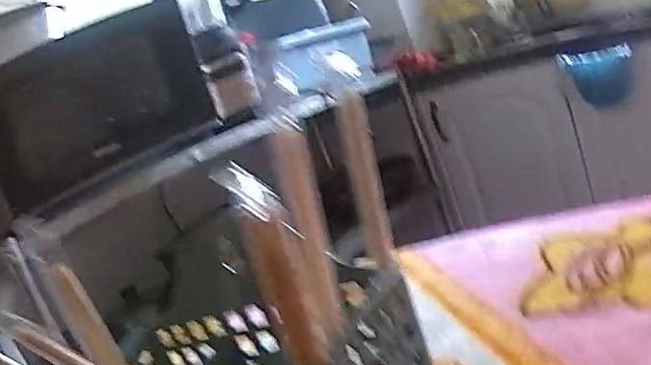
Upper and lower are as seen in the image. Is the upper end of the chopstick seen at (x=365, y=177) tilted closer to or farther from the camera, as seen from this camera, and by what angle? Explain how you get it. Ends: upper (x=345, y=89); lower (x=385, y=266)
Axis, lower to upper (right, down, forward): [-0.25, -0.96, -0.13]
Result: 8 degrees closer to the camera.
